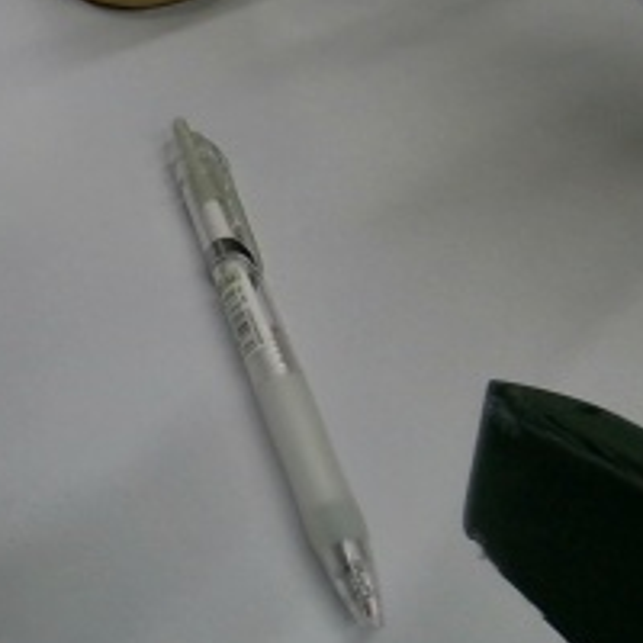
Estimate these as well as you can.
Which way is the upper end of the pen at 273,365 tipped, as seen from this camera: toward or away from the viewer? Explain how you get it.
Ends: upper 183,118; lower 366,628
Axis, lower to upper (right, down, forward): [-0.33, -0.82, 0.47]
Result: Away from the viewer.
